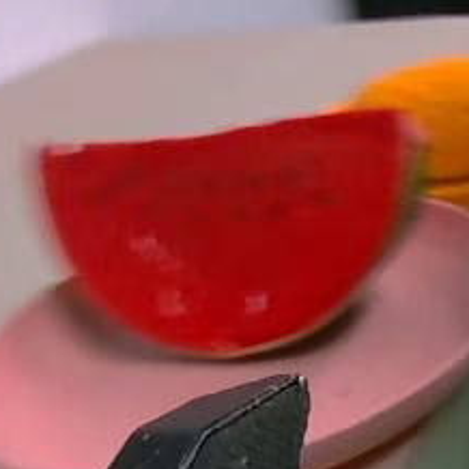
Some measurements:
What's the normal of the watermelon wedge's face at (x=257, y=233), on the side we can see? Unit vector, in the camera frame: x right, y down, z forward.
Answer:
x=-0.48, y=-0.04, z=-0.87
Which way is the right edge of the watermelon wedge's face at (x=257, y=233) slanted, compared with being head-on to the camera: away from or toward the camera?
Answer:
toward
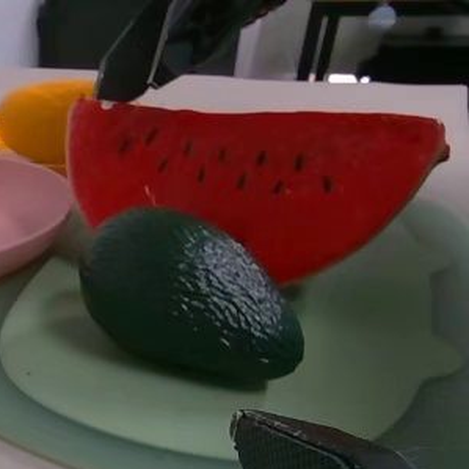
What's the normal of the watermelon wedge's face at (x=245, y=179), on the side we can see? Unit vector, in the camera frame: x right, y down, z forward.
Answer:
x=-0.15, y=-0.07, z=-0.99
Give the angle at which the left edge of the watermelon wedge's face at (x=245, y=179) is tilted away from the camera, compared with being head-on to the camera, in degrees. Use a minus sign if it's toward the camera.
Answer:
8
